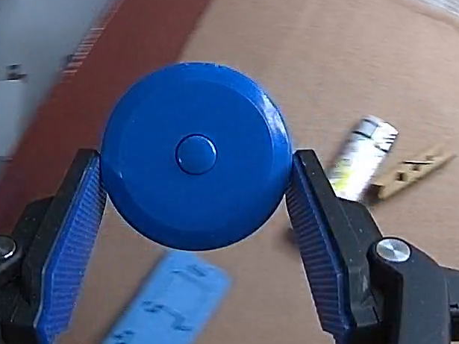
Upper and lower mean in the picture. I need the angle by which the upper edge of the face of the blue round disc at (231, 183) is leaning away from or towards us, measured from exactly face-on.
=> Towards by 5°
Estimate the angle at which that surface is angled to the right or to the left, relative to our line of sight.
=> Right by 2°
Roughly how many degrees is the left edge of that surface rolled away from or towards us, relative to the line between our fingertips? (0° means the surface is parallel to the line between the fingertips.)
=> Away by 3°
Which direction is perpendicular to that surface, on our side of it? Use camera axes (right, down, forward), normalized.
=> (0.04, 0.05, -1.00)
